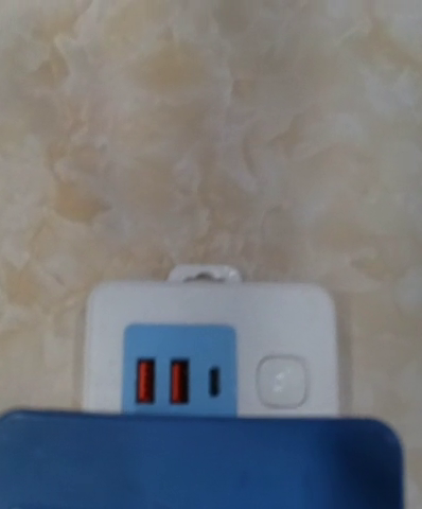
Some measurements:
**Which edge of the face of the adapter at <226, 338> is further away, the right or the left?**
The right edge.

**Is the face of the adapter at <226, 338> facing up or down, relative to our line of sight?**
Up.

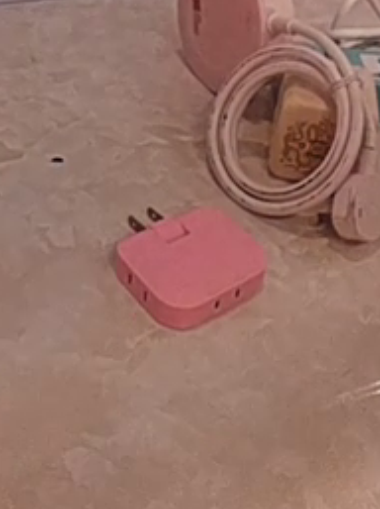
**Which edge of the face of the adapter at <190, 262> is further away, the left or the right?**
The right edge.

